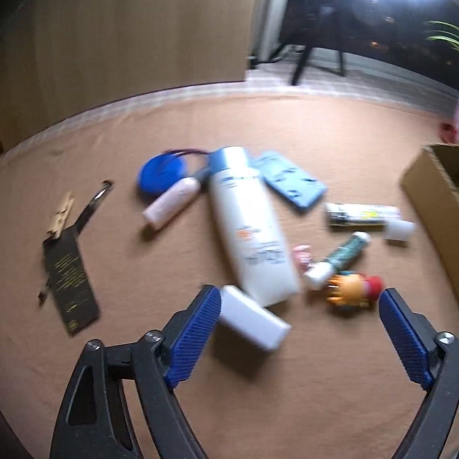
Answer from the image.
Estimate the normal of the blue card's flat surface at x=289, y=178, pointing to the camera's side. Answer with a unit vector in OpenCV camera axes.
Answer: x=-0.09, y=-0.48, z=-0.87
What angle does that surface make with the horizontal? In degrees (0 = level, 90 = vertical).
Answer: 3°
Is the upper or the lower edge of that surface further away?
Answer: the upper edge
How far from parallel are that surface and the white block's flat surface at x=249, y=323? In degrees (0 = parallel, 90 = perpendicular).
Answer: 4°
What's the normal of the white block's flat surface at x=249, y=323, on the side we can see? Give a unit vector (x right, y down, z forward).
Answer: x=-0.04, y=-0.45, z=-0.89
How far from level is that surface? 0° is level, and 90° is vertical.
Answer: 1°
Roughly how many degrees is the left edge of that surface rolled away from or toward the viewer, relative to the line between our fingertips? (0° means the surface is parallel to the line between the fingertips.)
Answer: toward the viewer by 12°
